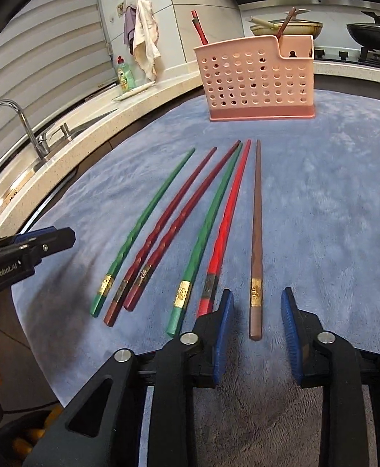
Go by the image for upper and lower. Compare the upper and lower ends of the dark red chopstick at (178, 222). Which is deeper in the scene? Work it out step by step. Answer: Ends: upper (240, 141); lower (126, 309)
Axis, lower to upper (right, down, forward): x=0.47, y=-0.74, z=0.48
Result: Upper
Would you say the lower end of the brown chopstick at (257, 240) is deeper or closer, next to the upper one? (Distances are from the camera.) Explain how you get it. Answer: Ends: lower (255, 340); upper (258, 139)
Axis, upper to lower (right, down, forward): x=-0.20, y=0.75, z=-0.62
Result: Closer
